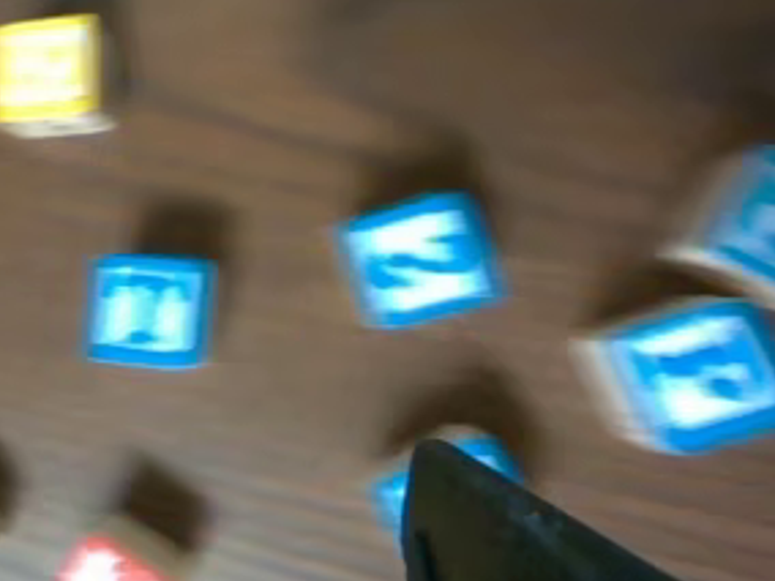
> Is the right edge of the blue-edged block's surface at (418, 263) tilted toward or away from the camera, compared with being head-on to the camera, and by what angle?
Away by 5 deg.
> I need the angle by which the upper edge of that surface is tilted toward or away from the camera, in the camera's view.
Away by 3 deg.
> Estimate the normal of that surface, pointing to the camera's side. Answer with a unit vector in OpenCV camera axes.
[0.06, -0.02, -1.00]
